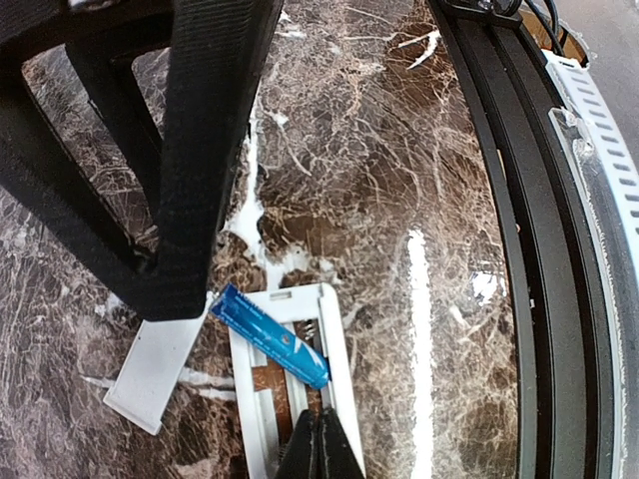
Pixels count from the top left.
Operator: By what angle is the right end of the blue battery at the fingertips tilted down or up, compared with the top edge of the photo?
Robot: Down by 39°
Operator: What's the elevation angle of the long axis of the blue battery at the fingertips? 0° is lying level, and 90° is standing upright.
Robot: 20°
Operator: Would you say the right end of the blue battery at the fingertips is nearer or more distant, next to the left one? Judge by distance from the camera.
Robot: More distant
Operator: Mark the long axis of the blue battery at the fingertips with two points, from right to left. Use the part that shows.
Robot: (327,381) and (219,294)
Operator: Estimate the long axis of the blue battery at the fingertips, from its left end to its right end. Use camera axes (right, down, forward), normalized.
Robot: (0.75, 0.66, 0.10)
